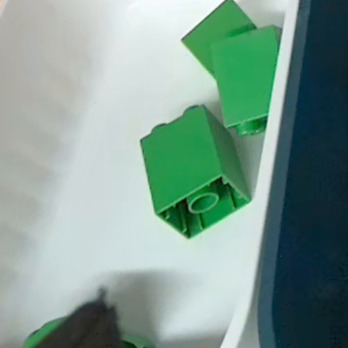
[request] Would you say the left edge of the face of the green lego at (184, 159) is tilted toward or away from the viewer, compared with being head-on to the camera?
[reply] Away
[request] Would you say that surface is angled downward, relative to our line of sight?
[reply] No
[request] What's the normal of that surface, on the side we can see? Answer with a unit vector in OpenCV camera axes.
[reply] x=-0.49, y=-0.39, z=-0.78
